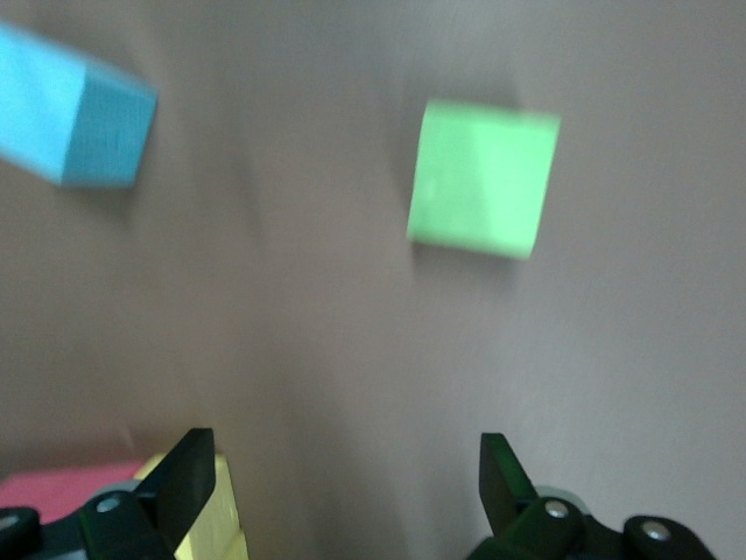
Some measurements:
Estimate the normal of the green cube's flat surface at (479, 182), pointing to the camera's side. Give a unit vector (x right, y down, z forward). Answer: [-0.14, 0.20, -0.97]
